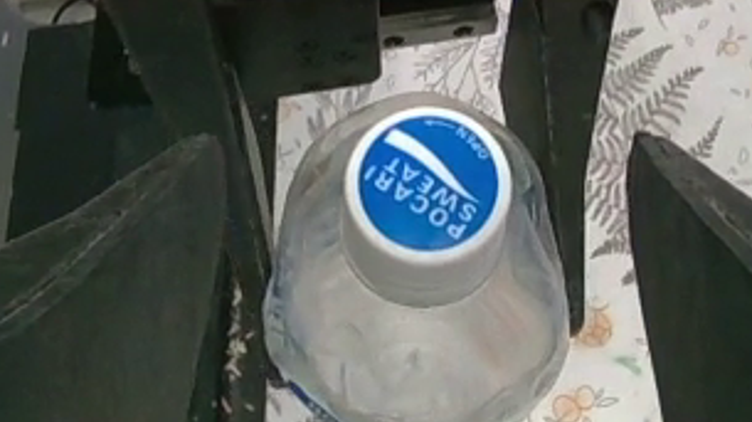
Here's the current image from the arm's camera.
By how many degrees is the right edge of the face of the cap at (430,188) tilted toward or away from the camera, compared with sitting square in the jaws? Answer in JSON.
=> {"direction": "none", "degrees": 0}
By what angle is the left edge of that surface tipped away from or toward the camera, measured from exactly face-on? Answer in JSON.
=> {"direction": "away", "degrees": 1}
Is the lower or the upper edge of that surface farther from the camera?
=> upper
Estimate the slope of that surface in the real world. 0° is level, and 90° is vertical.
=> 7 degrees
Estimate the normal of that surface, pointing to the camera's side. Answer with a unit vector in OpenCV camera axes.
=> x=-0.06, y=-0.26, z=-0.96
